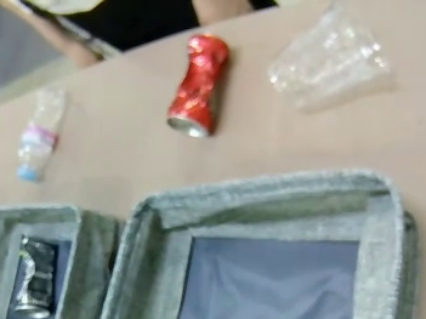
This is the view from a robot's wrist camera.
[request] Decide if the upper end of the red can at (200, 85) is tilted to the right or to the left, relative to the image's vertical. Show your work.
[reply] Ends: upper (214, 36); lower (185, 134)
Result: Right
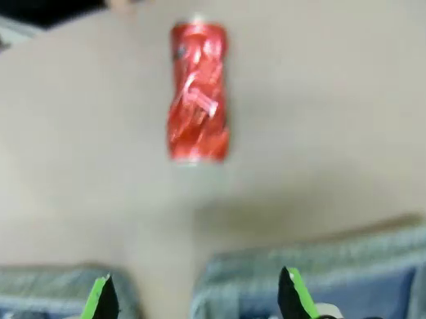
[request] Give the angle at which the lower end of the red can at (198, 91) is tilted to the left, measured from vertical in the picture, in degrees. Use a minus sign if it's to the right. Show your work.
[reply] Ends: lower (197, 161); upper (200, 20)
Result: 1
